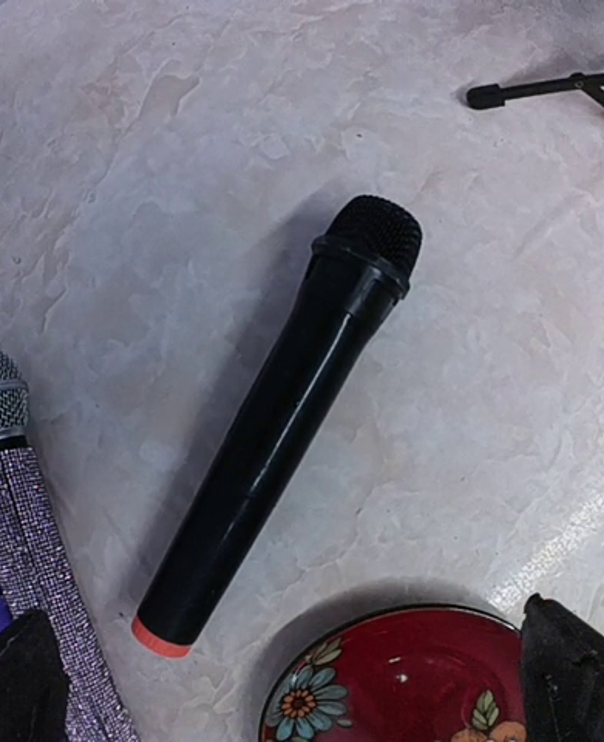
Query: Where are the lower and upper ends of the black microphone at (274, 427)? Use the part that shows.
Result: (153, 650) and (393, 203)
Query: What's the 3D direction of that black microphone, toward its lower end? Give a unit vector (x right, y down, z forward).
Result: x=-0.47, y=0.88, z=0.00
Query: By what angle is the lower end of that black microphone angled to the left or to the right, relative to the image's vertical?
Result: 28° to the left.
